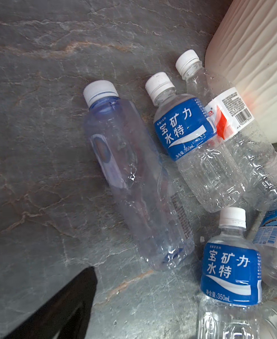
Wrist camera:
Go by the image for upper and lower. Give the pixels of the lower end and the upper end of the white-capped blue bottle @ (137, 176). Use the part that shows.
(175, 265) and (96, 81)
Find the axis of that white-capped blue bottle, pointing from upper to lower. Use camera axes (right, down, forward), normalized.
[0.40, 0.90, -0.19]
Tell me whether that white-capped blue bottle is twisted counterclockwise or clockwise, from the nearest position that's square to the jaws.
counterclockwise
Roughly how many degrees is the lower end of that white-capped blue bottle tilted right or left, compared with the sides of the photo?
23 deg right
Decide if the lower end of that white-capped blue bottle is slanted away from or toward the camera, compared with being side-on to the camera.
toward
